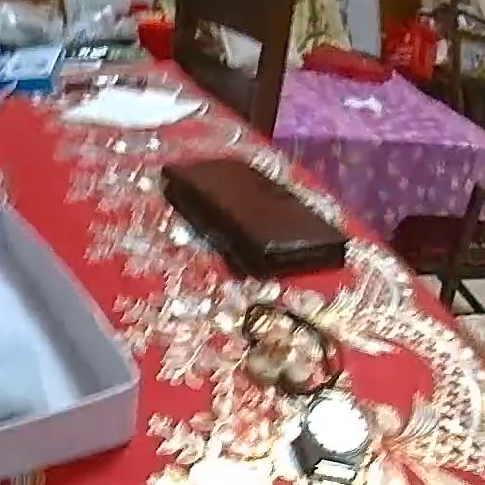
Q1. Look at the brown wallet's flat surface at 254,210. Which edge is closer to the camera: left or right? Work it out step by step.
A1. Normal (right, down, forward): x=0.09, y=-0.89, z=-0.44
Result: Left.

